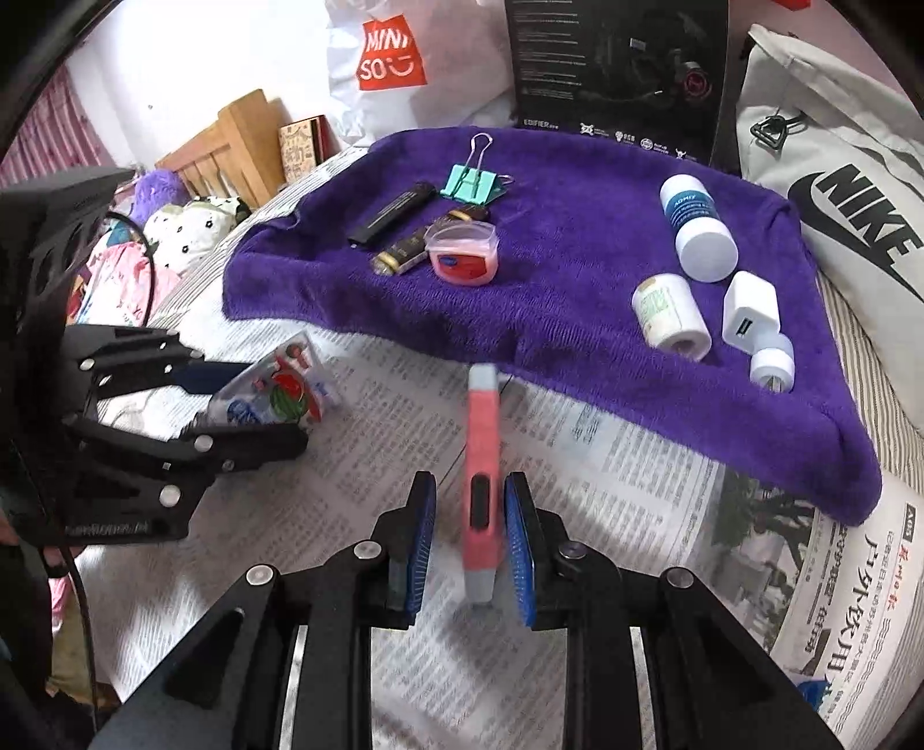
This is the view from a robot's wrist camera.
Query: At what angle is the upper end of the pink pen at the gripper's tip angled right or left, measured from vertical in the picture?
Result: 1° right.
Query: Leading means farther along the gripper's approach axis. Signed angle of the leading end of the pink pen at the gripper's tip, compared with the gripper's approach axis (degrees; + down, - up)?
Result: -48
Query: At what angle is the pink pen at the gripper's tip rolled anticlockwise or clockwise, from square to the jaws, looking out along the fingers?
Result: 2° clockwise.
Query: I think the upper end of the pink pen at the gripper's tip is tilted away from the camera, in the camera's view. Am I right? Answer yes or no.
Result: Yes.
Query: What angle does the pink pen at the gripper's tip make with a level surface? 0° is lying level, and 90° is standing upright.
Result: 2°.
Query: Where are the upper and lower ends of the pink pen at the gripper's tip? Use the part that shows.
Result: [483, 364] and [480, 602]
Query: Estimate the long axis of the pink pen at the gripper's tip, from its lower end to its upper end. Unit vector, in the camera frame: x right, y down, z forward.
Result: [0.03, -0.87, 0.50]
